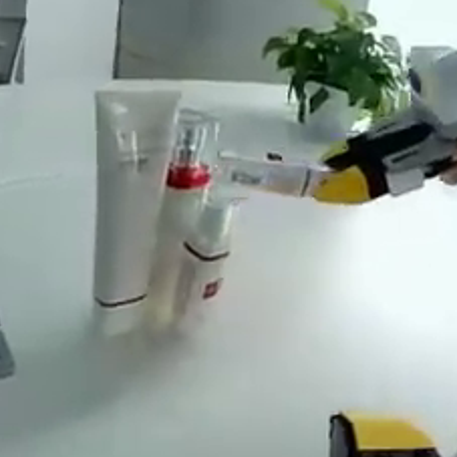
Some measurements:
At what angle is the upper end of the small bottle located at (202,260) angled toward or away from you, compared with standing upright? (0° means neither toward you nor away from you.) Away by 7 deg.
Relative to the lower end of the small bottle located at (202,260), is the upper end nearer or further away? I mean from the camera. Nearer.
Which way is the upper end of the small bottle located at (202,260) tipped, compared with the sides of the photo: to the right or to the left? Right.
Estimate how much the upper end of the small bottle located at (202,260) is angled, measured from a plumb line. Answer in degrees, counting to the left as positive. -3
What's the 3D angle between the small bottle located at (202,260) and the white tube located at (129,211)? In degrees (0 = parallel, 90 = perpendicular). 6 deg.
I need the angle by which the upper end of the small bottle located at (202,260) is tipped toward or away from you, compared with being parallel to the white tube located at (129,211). Away by 4 deg.
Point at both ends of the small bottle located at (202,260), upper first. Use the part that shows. (221,196) and (181,324)
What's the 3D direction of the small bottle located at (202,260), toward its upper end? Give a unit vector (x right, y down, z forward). [0.28, -0.89, -0.36]
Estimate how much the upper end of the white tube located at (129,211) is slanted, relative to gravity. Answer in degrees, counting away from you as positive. 3
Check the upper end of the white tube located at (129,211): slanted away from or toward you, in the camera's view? Toward.
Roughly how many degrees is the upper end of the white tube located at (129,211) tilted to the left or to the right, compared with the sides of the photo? Right by 6 deg.
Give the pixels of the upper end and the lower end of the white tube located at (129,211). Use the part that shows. (140,89) and (115,334)
